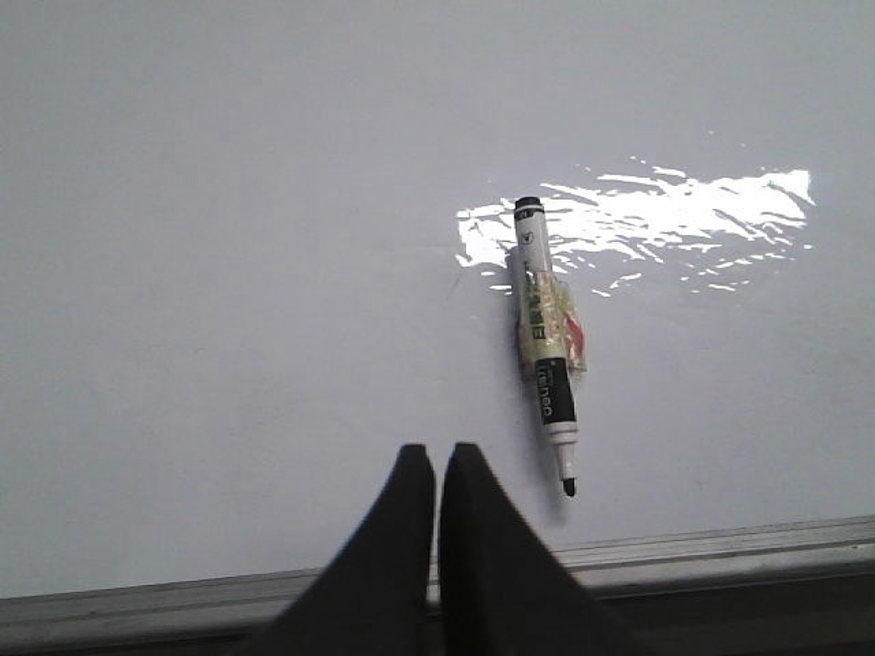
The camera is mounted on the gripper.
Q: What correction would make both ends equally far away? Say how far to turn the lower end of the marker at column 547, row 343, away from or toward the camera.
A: Turn it 13 deg away from the camera.
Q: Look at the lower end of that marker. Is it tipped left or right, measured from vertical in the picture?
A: Right.
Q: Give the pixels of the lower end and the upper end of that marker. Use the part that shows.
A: column 572, row 495 and column 525, row 197
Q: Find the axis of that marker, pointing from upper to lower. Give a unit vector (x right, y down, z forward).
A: x=0.10, y=0.96, z=-0.25
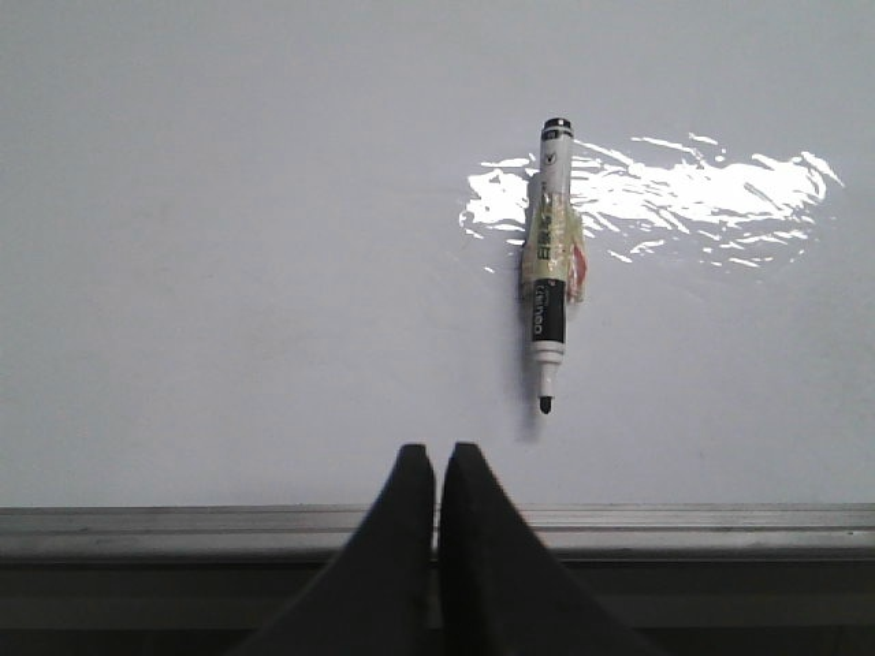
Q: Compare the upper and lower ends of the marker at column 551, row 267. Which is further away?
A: The upper end.
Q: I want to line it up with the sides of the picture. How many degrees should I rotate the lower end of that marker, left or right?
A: Turn it 3 deg right.
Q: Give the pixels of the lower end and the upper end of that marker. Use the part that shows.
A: column 544, row 413 and column 558, row 118
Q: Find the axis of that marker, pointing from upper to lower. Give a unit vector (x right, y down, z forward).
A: x=-0.09, y=0.97, z=-0.23
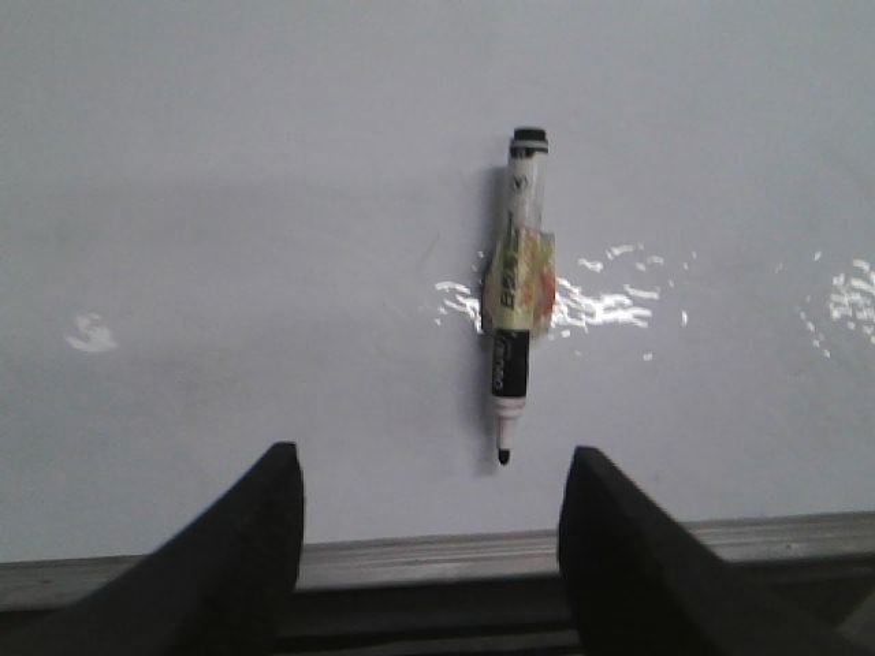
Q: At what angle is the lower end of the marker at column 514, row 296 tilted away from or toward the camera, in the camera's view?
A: 6 deg away from the camera.
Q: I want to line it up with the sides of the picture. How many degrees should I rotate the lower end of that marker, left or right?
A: Turn it 3 deg right.
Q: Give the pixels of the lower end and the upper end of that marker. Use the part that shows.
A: column 504, row 464 and column 524, row 127
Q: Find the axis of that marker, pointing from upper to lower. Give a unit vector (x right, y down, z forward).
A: x=-0.05, y=0.99, z=0.15
